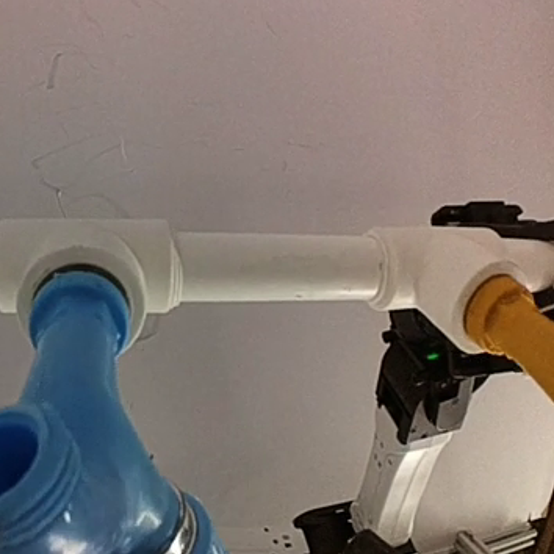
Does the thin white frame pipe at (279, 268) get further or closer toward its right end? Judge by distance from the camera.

further

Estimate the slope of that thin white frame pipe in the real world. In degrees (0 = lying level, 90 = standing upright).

84 degrees

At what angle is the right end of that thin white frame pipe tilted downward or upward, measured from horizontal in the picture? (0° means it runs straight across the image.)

1 degree upward

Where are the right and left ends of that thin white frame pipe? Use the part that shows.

(382, 267) and (176, 270)

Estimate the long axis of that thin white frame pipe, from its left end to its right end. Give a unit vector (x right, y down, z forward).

[0.91, -0.02, 0.40]

